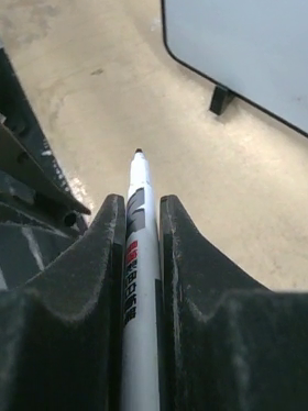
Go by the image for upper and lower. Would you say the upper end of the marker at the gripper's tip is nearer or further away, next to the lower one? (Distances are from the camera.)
further away
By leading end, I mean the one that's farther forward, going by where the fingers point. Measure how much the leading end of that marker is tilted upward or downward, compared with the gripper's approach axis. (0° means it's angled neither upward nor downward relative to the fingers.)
26° down
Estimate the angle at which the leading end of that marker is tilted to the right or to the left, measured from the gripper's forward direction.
1° left
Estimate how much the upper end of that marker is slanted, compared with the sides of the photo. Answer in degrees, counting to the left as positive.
1
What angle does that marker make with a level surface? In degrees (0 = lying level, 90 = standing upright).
48°
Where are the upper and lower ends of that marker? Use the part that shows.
column 139, row 149 and column 143, row 409
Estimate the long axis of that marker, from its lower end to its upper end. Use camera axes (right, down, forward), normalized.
[-0.03, -0.45, 0.89]
